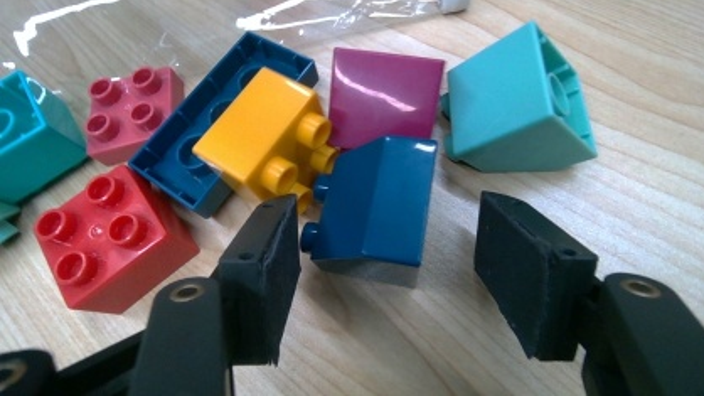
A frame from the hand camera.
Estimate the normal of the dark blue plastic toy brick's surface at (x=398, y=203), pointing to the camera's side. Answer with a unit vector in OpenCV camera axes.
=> (-0.13, -0.34, -0.93)
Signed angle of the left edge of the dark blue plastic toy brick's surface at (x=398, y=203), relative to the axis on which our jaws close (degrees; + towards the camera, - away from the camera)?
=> -7
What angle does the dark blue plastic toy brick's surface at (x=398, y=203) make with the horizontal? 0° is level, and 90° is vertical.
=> 2°
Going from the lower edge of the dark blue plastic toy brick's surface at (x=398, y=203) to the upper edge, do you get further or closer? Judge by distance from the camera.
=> further
